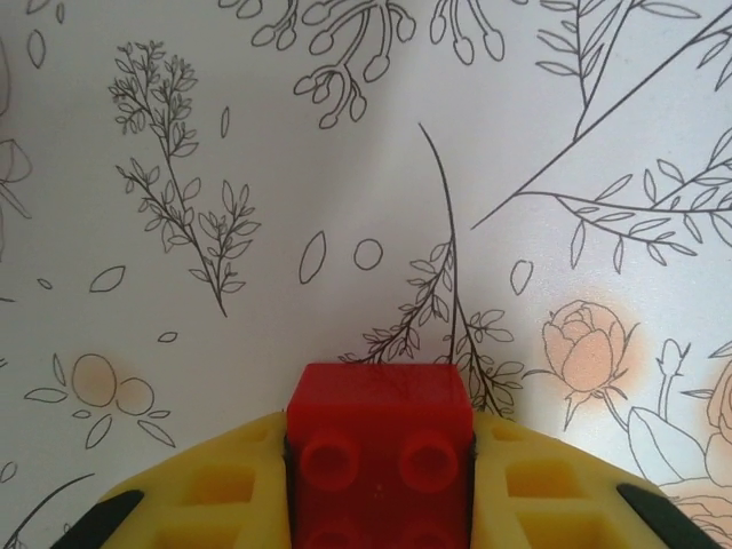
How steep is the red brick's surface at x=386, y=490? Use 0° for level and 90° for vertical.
6 degrees
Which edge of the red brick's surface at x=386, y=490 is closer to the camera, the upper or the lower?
the upper edge
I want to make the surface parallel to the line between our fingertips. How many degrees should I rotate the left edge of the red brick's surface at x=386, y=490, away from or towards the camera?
turn it towards the camera by 3 degrees
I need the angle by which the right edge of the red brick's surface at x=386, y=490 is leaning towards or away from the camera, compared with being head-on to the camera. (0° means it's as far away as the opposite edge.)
towards the camera by 2 degrees
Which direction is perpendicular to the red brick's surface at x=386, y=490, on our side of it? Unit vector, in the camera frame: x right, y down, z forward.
(-0.06, 0.09, -0.99)
